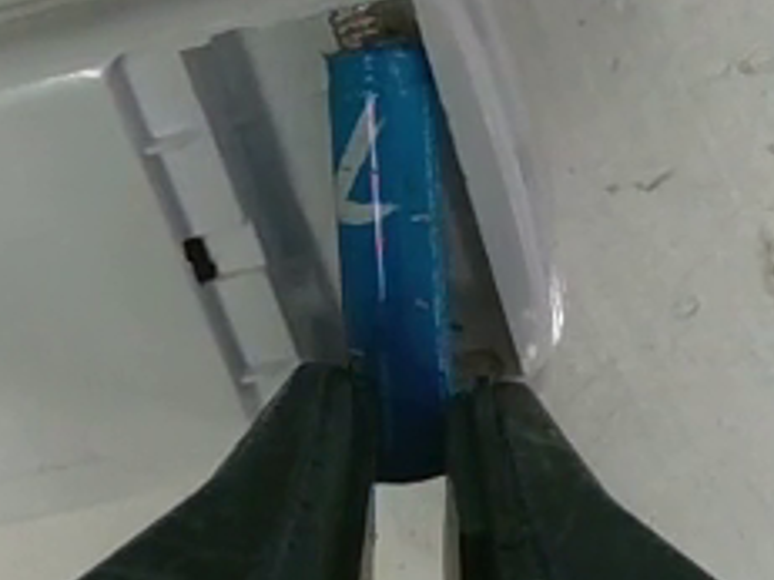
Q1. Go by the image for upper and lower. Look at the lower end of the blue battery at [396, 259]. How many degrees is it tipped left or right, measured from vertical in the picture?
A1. Right by 5°

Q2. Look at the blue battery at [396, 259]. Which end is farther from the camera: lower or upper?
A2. Lower

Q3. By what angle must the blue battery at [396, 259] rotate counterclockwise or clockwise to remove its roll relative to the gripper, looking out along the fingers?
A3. Turn it clockwise by 6°

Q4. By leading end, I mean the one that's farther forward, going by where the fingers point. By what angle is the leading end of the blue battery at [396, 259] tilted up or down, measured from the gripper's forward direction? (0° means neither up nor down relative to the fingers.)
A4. Up by 50°

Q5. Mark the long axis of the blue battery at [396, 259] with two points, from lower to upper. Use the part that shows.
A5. [414, 478] and [378, 42]

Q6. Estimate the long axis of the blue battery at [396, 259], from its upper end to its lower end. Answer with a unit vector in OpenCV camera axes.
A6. [0.08, 0.97, 0.23]

